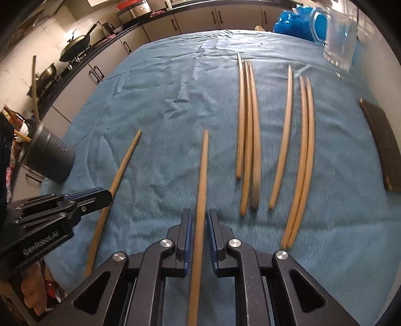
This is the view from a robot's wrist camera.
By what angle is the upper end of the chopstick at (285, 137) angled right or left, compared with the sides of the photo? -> right by 8°
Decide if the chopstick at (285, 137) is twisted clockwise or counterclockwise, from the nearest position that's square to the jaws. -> clockwise
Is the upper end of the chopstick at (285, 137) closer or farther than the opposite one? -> farther
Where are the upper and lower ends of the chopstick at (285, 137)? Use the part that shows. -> (289, 65) and (269, 208)
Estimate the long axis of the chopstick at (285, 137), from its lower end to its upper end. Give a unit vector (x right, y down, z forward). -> x=0.40, y=-0.86, z=0.33
